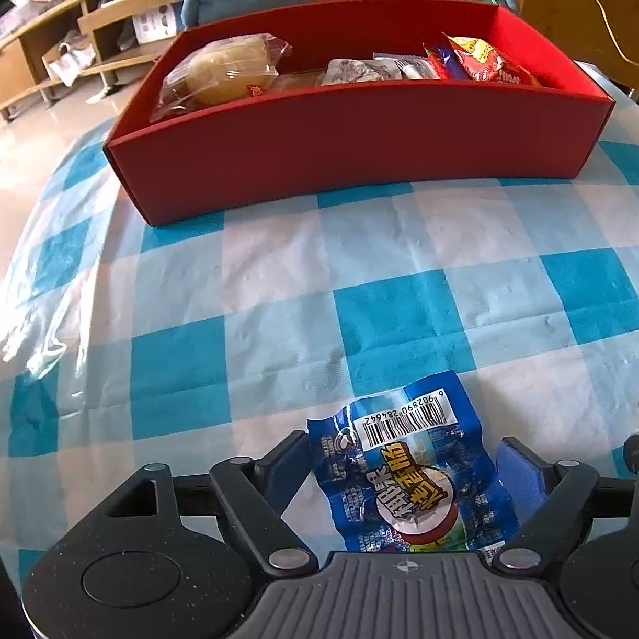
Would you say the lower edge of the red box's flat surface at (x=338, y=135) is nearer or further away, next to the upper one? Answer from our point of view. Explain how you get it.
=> Normal (right, down, forward): [0.10, 0.87, -0.48]
Result: further away
